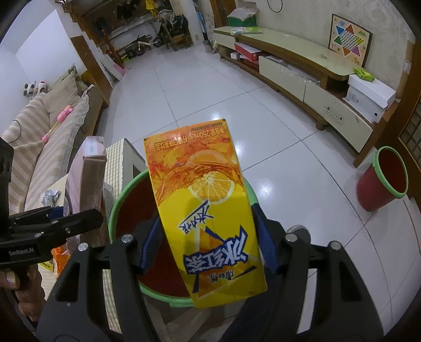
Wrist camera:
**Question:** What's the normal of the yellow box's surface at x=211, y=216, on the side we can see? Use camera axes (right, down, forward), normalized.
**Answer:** [0.02, -0.10, -0.99]

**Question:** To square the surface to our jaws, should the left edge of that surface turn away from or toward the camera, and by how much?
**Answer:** turn it 1° away from the camera

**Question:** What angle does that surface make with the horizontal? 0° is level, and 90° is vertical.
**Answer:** 29°

